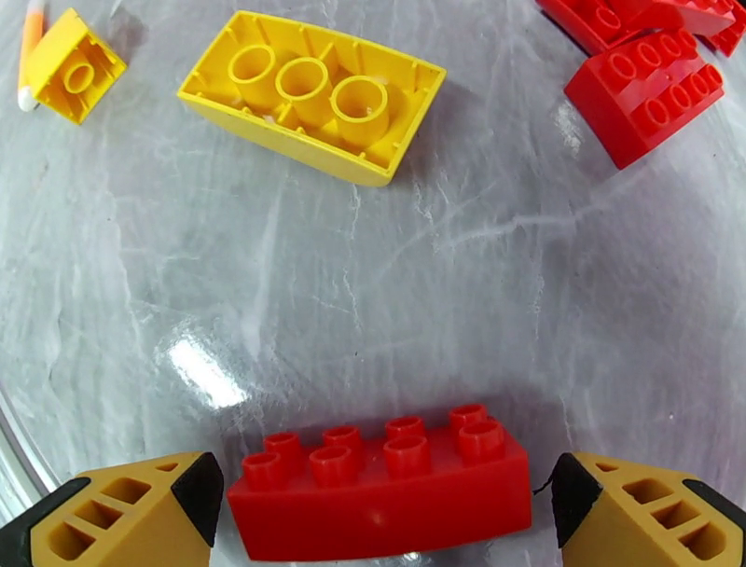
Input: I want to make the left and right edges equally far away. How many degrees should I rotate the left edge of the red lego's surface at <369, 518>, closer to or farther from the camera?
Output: Turn it closer to the camera by 3 degrees.
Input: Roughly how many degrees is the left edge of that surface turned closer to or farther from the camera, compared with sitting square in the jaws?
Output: Farther by 1 degree.
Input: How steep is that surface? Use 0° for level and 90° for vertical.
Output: 1 degree.
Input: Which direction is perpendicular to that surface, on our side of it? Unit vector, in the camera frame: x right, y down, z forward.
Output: x=-0.04, y=-0.08, z=-1.00
